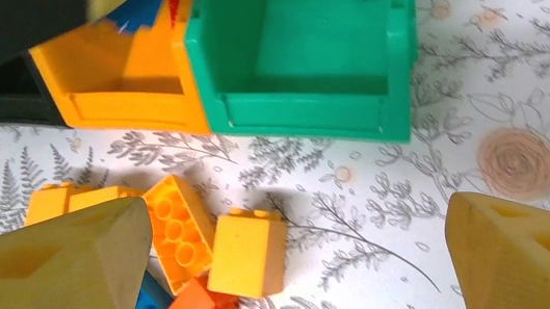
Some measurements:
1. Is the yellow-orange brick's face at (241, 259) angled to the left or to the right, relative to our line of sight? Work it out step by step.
Normal (right, down, forward): [-0.34, -0.21, -0.92]
Result: Left
